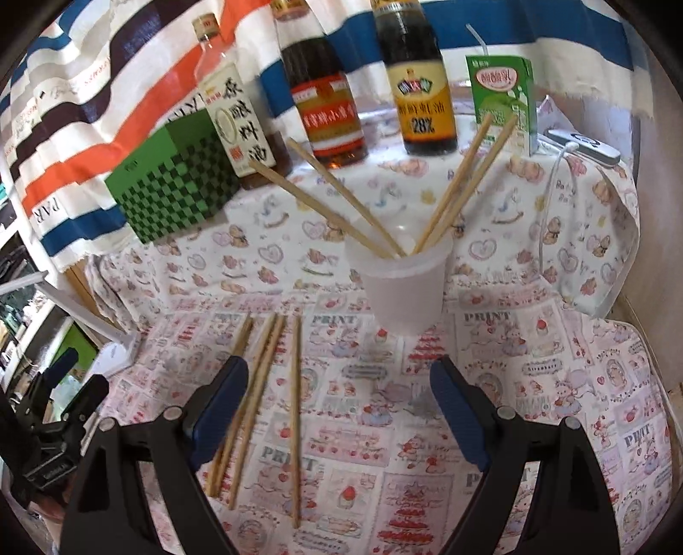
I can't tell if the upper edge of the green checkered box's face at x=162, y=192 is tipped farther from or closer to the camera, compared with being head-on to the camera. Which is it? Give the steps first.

Normal (right, down, forward): (-0.14, 0.70, -0.70)
Result: Closer to the camera.

